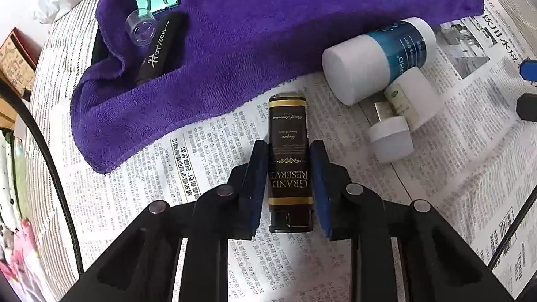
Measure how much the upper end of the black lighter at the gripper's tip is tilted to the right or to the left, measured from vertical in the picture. Left by 2 deg.
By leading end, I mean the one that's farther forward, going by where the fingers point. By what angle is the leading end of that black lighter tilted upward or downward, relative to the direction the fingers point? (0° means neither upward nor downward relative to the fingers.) Up by 49 deg.
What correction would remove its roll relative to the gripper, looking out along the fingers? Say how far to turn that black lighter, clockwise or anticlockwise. Turn it clockwise by 2 deg.
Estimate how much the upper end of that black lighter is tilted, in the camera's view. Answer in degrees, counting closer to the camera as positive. -8
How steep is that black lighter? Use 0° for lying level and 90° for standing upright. 2 deg.
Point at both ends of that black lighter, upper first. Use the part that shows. (287, 93) and (292, 233)
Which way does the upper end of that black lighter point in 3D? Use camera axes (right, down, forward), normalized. x=0.00, y=-0.98, z=0.18
